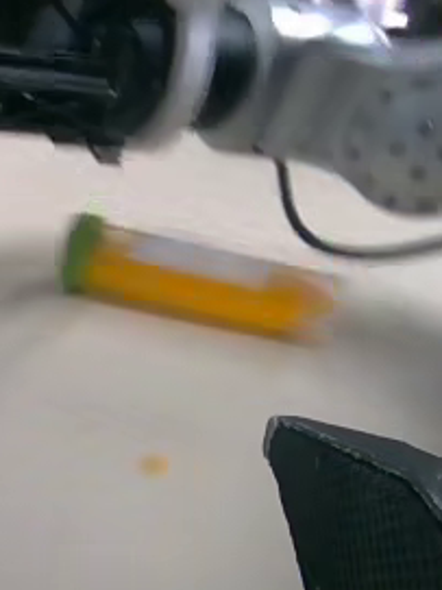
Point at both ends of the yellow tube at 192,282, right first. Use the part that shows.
331,315 and 63,252
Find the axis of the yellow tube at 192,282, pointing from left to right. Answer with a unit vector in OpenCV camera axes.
(0.96, 0.26, -0.08)
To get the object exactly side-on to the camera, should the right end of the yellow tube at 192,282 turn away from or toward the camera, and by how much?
Turn it 7 degrees away from the camera
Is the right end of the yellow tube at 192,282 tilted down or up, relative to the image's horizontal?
Down
